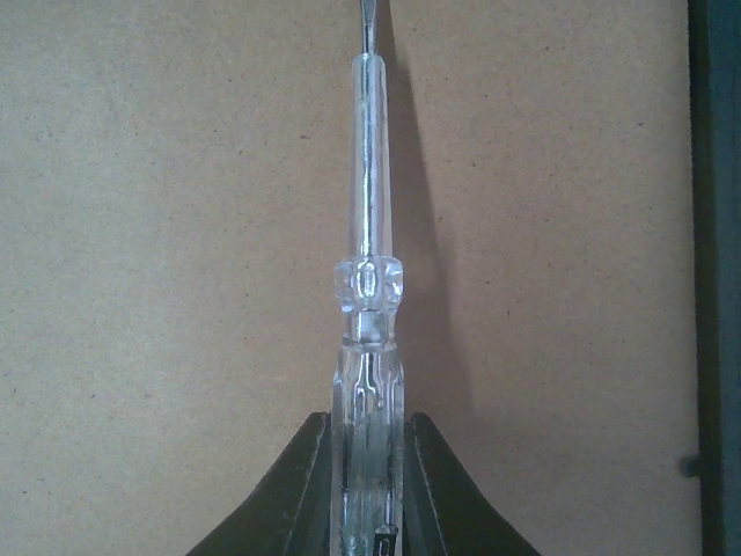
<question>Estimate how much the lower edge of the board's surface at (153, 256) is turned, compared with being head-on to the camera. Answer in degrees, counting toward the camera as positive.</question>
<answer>-8</answer>
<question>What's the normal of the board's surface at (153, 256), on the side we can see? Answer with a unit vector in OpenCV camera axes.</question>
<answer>x=-0.06, y=0.16, z=-0.99</answer>
